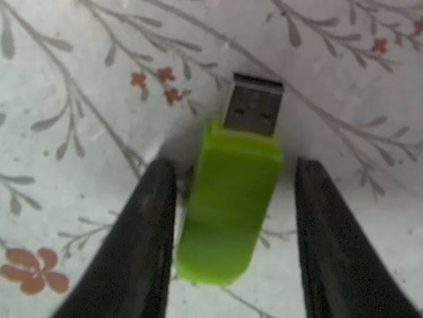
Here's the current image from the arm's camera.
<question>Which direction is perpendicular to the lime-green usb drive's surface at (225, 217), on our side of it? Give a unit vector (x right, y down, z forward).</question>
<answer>[-0.02, 0.68, -0.73]</answer>
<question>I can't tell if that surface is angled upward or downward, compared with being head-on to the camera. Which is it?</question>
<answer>down</answer>
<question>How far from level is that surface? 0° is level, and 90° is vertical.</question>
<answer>2°</answer>
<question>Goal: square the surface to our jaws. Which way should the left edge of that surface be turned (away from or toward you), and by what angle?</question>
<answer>turn it 2° away from me</answer>
